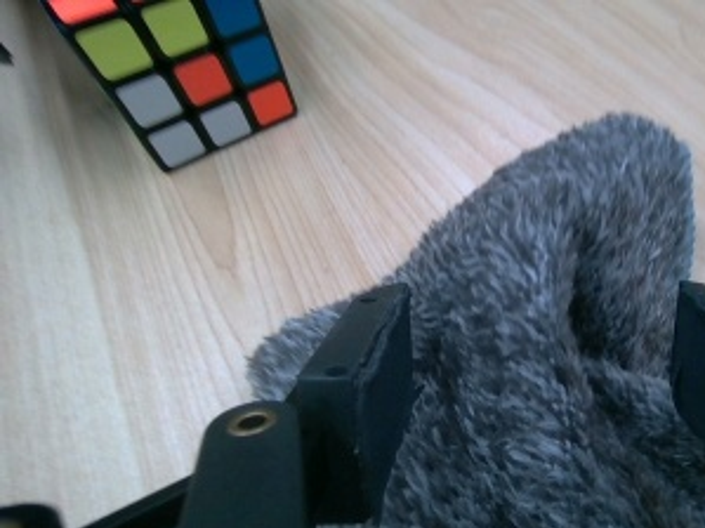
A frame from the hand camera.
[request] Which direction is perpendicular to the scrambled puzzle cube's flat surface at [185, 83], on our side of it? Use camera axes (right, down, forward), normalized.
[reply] (0.47, 0.59, -0.65)
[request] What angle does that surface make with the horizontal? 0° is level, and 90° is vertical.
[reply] 85 degrees.
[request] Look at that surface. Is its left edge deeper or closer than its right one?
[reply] Closer.
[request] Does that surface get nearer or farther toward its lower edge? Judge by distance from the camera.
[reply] Farther.
